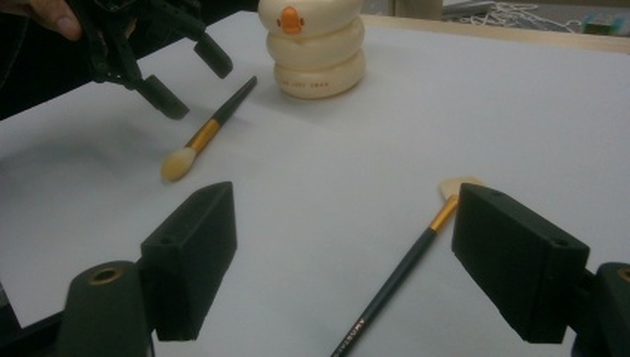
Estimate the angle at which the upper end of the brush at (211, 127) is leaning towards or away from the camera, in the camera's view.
away by 45 degrees
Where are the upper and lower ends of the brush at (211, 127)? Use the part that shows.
(256, 77) and (165, 179)
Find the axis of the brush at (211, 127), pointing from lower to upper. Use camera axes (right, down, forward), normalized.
(0.27, -0.66, 0.70)
